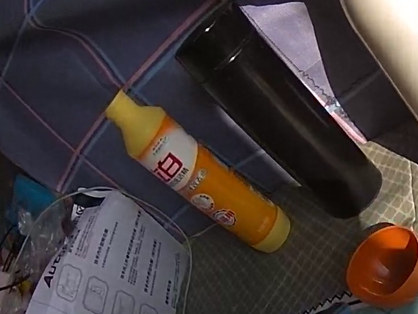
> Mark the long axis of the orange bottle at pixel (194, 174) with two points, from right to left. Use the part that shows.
(283, 242) and (111, 101)
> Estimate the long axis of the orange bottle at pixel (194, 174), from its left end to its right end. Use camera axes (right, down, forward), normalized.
[0.75, 0.60, 0.26]
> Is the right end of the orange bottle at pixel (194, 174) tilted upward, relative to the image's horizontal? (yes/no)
no
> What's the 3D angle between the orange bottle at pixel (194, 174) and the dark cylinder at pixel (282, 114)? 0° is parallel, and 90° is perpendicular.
3°
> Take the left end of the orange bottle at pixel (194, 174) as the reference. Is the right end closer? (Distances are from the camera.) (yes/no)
no
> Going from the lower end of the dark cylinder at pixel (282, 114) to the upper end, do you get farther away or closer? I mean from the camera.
closer
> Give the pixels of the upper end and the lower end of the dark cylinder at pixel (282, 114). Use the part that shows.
(199, 23) and (370, 203)
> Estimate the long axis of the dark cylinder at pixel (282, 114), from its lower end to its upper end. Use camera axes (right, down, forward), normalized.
[-0.74, -0.60, -0.32]
